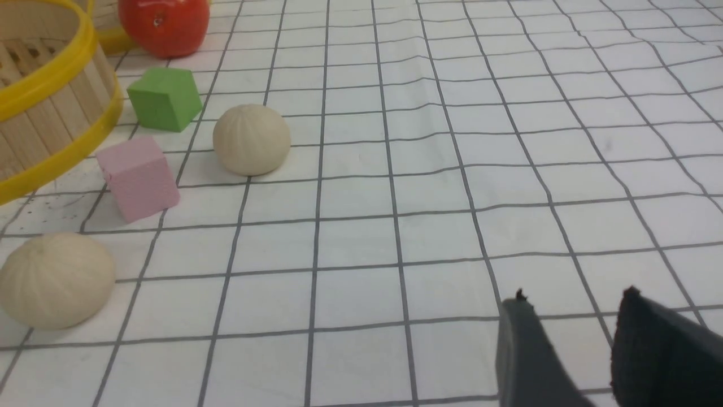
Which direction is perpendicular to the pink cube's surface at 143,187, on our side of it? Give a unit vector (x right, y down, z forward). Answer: x=0.54, y=0.52, z=-0.66
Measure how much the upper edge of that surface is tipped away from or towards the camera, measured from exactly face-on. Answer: towards the camera by 31 degrees
